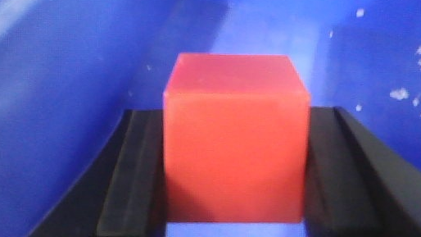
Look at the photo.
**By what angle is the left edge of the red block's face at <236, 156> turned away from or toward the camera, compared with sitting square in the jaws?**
toward the camera by 5°

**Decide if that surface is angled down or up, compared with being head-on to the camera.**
down

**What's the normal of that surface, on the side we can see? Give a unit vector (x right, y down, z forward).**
x=0.04, y=0.50, z=-0.86

